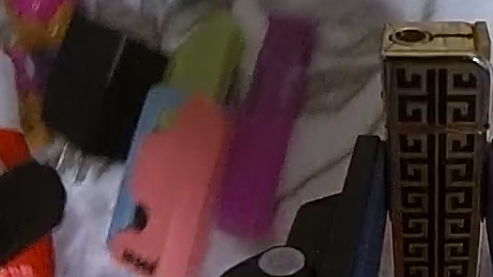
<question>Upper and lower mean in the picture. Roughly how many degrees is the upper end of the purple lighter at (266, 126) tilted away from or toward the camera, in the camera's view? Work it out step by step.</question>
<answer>Ends: upper (297, 16); lower (238, 237)
Axis, lower to upper (right, down, forward): (0.27, -0.96, 0.03)
Result: 4 degrees away from the camera</answer>
